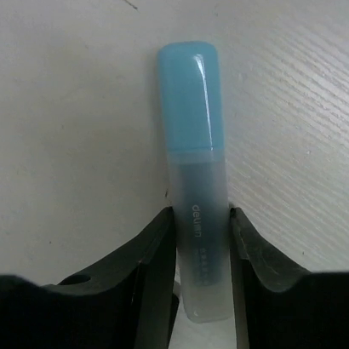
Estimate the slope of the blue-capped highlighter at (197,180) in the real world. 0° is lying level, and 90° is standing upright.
0°
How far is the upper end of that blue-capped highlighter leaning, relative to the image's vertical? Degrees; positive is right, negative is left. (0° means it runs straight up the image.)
-5
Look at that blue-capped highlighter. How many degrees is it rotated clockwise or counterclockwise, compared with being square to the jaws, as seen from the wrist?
4° counterclockwise
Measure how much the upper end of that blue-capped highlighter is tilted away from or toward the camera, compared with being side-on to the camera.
14° toward
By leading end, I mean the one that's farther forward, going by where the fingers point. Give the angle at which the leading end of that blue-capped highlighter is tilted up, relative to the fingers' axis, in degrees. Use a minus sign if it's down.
51
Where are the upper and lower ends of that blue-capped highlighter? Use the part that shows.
(186,42) and (209,321)
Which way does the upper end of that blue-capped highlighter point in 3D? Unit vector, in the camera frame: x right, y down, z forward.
x=-0.09, y=-0.98, z=-0.18
